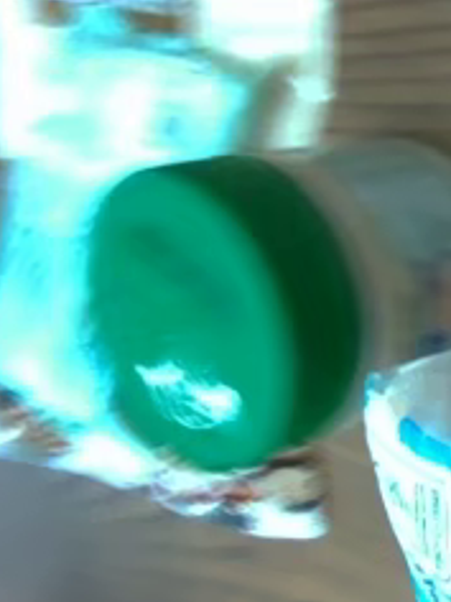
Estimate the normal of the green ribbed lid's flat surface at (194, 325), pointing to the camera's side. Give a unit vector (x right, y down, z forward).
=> (-0.76, 0.23, -0.60)
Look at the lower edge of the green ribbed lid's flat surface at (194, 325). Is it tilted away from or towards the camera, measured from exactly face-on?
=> Away from the camera
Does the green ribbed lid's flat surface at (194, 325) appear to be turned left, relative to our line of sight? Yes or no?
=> Yes
